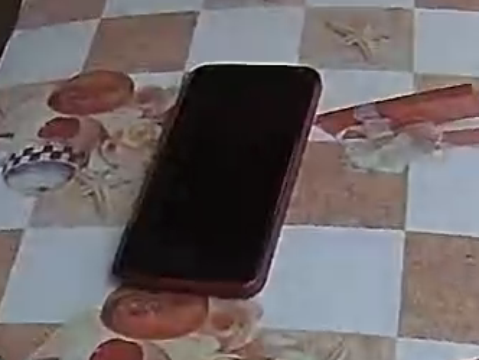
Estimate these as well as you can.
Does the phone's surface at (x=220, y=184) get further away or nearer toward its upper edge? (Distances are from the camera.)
Further away
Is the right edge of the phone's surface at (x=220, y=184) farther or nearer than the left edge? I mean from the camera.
Nearer
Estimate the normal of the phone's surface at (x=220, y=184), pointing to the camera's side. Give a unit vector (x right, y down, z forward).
(-0.19, -0.67, -0.71)
